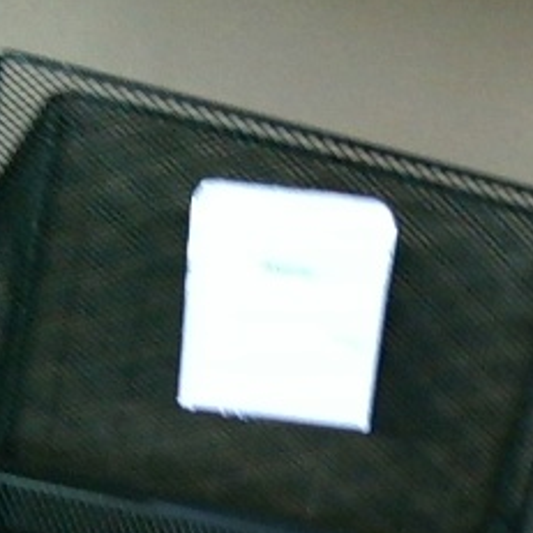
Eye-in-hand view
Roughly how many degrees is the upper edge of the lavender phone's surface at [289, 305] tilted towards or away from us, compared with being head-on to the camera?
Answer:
0 deg
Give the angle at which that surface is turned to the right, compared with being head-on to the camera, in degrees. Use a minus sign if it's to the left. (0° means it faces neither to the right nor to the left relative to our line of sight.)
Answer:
-3
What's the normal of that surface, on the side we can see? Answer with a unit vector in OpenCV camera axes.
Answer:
[-0.07, -0.04, -1.00]
